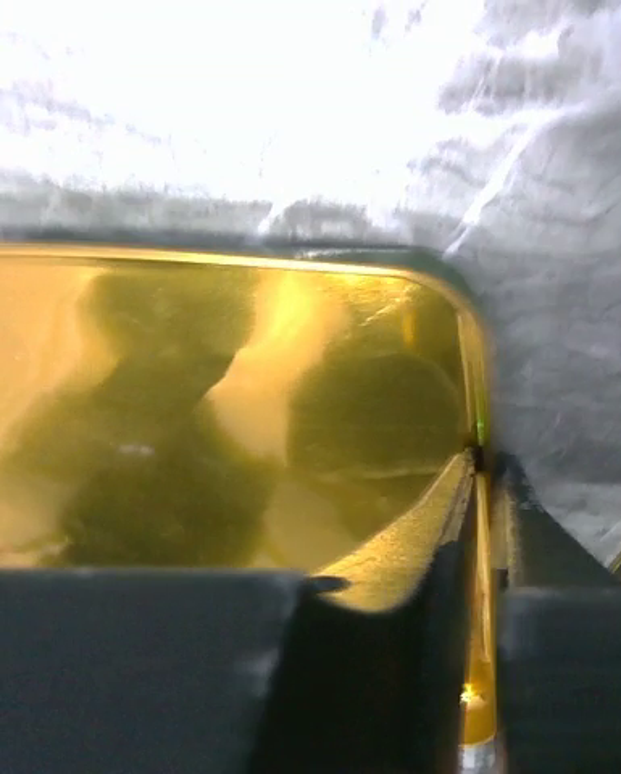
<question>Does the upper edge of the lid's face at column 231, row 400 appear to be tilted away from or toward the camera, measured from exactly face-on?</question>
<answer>toward the camera</answer>
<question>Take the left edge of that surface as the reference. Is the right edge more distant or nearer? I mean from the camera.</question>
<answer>nearer</answer>
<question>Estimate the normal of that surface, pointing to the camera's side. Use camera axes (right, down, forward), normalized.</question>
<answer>(-0.25, 0.53, -0.81)</answer>
